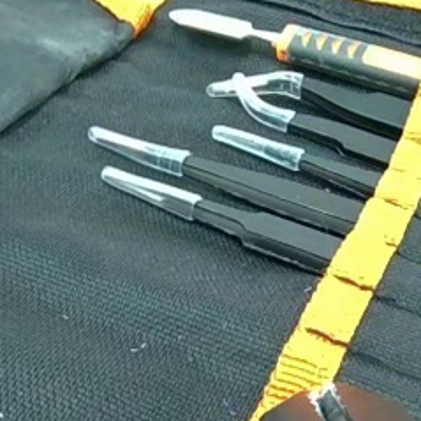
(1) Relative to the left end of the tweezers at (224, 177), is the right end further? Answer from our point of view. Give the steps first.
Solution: Ends: right (355, 220); left (88, 133)
Axis, left to right (right, down, forward): (0.89, 0.29, -0.35)
Result: nope
